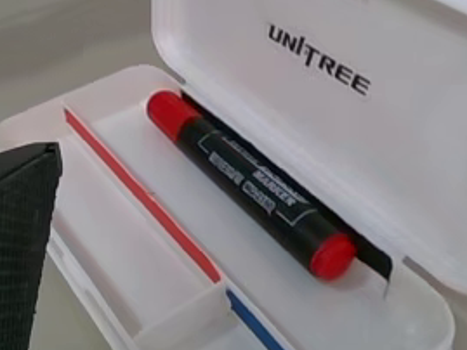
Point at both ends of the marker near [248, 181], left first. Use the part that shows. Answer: [152, 97] and [347, 268]
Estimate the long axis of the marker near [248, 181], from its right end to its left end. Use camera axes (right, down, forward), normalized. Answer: (-0.57, -0.51, 0.64)
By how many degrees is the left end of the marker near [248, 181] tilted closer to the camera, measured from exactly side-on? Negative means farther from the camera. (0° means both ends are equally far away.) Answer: -40
